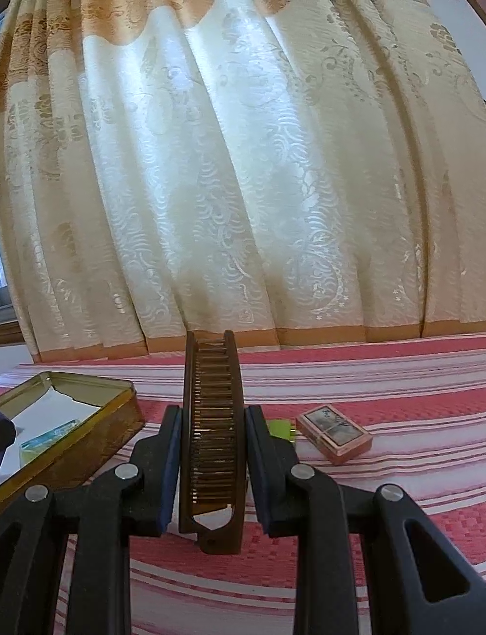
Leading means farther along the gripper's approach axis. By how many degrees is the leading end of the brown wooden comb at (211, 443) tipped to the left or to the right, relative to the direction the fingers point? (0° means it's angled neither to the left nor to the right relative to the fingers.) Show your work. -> Ends: upper (214, 330); lower (208, 553)
Axis, lower to upper (right, down, forward): x=-0.05, y=-0.70, z=0.72
Fingers: x=-0.10, y=-0.19, z=0.98
Result: 2 degrees right.
